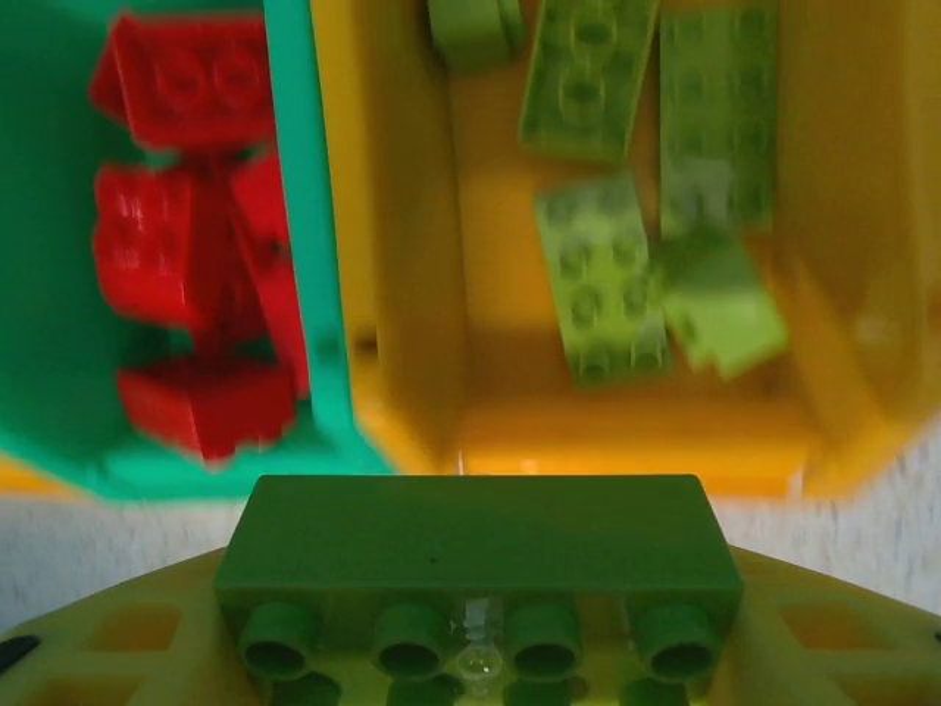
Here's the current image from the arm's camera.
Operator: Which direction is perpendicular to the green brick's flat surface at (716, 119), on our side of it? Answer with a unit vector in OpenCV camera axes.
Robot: x=-0.18, y=0.15, z=-0.97
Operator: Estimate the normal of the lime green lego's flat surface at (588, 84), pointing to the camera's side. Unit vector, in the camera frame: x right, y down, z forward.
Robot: x=-0.25, y=0.12, z=-0.96
